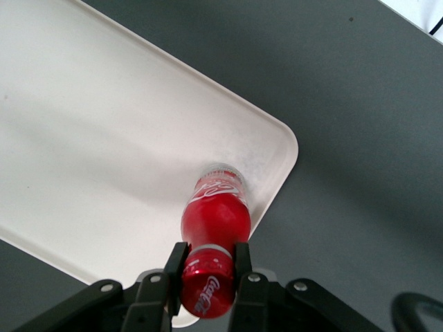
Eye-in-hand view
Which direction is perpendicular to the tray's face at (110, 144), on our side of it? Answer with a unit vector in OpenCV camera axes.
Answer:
x=0.03, y=0.08, z=-1.00
